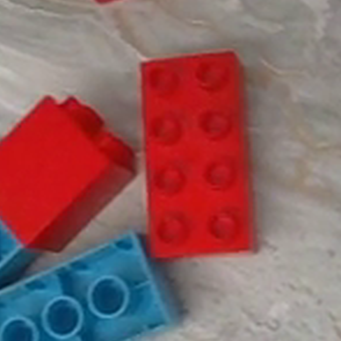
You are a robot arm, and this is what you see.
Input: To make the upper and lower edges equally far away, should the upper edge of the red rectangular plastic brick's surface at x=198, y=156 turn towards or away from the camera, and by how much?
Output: turn it towards the camera by 9°
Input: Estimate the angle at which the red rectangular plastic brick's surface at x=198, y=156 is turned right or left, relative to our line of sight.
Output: left by 9°
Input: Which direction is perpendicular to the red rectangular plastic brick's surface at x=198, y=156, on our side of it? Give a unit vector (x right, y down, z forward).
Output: (-0.18, -0.13, -0.97)
